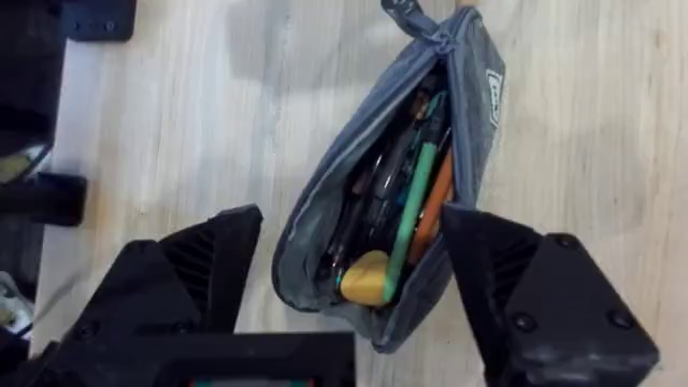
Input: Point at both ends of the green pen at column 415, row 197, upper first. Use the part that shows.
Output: column 445, row 91 and column 385, row 301
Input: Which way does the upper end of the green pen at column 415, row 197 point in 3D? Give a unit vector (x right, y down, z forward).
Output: [0.26, -0.96, -0.10]
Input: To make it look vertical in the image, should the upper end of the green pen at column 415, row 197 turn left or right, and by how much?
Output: Turn it 16 deg left.
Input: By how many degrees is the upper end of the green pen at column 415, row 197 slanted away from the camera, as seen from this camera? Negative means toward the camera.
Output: -4
